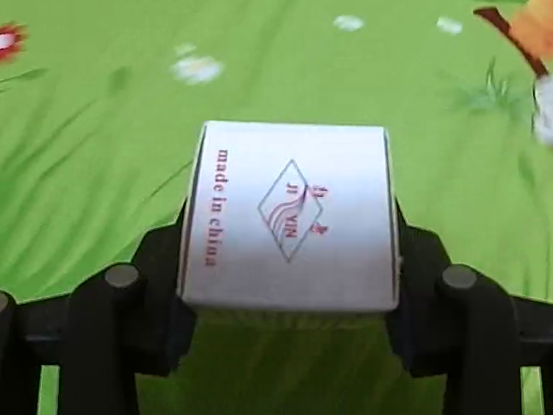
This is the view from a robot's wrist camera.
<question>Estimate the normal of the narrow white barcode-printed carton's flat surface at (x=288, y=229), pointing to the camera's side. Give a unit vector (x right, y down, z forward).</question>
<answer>(-0.02, -0.36, -0.93)</answer>
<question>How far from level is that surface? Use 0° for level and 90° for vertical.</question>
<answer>6°</answer>
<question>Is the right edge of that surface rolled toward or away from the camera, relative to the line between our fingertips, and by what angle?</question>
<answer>away by 1°</answer>
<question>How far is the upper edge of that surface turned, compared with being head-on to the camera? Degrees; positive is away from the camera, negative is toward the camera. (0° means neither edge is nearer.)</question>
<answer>18</answer>
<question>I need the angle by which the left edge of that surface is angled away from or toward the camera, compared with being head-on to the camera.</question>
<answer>0°</answer>
